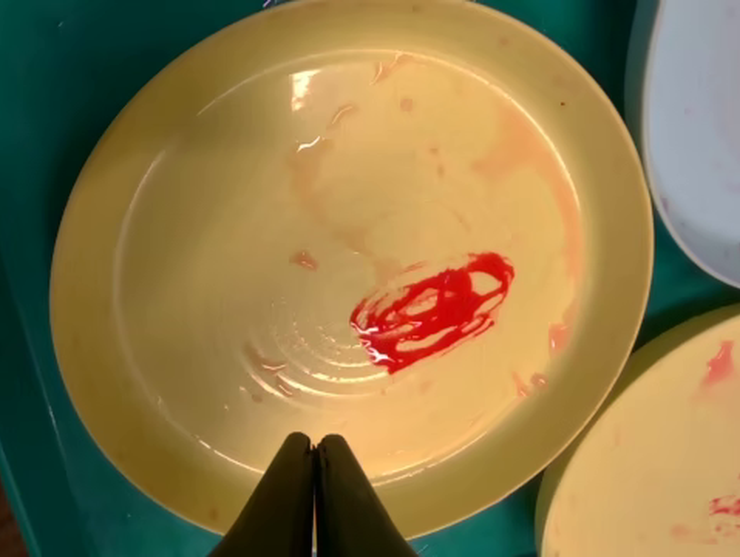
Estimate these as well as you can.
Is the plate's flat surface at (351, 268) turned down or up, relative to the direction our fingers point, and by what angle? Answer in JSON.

{"direction": "up", "degrees": 4}

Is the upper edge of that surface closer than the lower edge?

Yes

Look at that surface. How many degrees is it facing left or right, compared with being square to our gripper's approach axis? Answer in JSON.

{"direction": "right", "degrees": 8}

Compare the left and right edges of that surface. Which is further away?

Right

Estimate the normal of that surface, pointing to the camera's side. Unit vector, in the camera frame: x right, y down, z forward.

[0.24, 0.37, -0.90]

